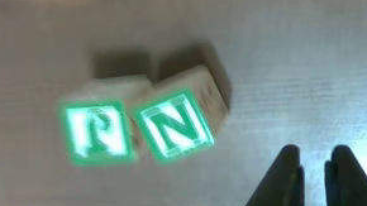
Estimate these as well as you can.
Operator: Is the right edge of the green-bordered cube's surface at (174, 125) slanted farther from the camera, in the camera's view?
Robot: No
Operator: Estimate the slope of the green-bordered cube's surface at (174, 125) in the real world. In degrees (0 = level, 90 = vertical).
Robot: 1°
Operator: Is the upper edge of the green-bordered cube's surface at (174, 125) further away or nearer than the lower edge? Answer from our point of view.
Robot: Nearer
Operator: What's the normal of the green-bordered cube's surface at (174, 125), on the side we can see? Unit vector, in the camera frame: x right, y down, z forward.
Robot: (-0.30, 0.34, -0.89)
